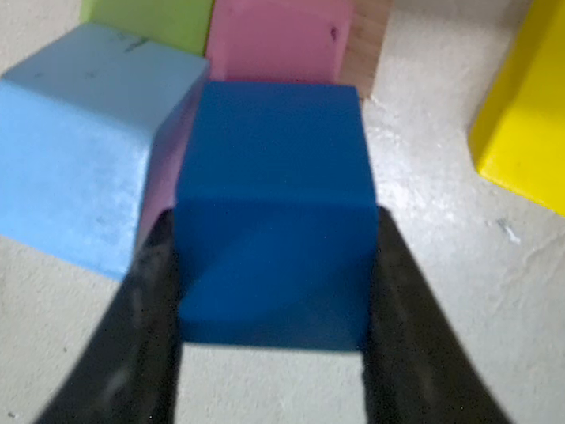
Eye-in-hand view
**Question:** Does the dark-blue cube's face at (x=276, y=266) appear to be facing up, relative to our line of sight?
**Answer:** No.

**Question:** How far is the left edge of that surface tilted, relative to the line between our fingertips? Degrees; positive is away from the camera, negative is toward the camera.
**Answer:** 3

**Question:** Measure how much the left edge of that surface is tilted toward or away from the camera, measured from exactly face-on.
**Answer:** Away from the camera by 2 degrees.

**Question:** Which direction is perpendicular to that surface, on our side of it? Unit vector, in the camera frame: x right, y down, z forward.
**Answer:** [-0.02, 0.56, -0.83]

